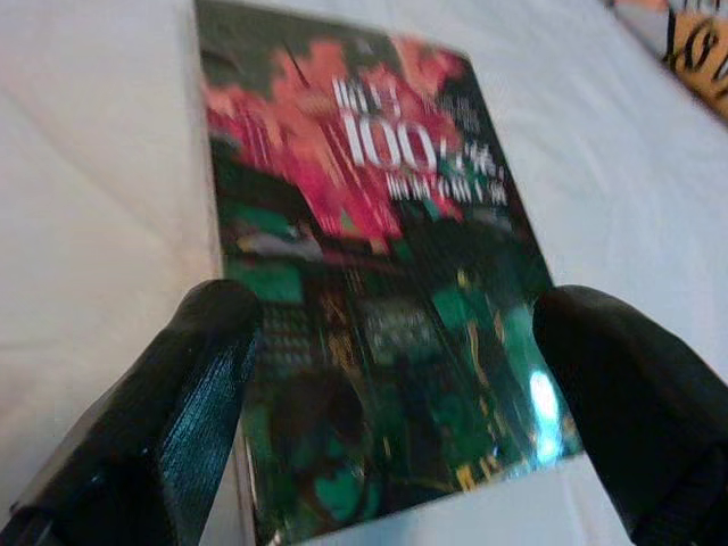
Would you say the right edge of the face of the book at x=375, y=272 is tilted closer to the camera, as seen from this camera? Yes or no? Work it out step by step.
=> Normal (right, down, forward): (0.41, -0.40, -0.82)
Result: No.
